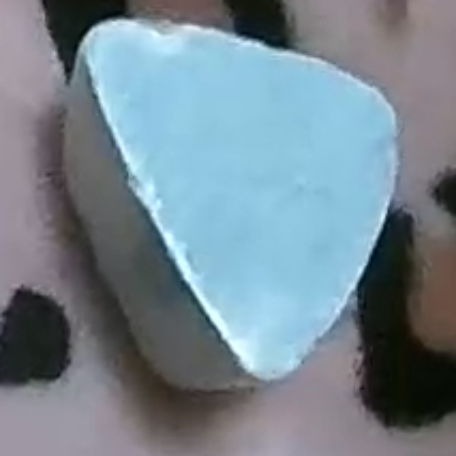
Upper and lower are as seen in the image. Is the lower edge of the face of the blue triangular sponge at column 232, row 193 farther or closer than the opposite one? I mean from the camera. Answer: closer
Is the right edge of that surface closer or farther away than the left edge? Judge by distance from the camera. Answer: farther away
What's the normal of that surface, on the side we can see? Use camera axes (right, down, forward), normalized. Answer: [0.45, -0.37, -0.81]
